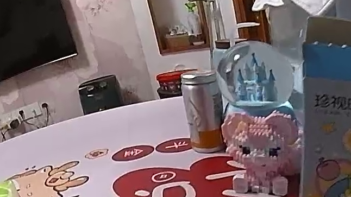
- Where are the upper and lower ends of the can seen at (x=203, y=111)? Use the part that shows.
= (x=199, y=70) and (x=206, y=152)
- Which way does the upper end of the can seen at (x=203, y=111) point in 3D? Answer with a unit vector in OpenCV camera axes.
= (-0.10, -0.98, -0.18)
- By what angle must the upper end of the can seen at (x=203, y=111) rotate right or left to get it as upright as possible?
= Turn it 4° left.
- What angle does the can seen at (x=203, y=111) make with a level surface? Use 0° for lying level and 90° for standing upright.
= 84°.
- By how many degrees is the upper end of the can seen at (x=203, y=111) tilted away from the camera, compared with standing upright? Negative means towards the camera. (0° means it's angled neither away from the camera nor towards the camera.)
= 4
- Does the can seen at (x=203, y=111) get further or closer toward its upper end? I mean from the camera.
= Closer.
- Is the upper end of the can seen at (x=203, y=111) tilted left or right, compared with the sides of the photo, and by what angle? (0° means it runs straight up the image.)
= 5° left.
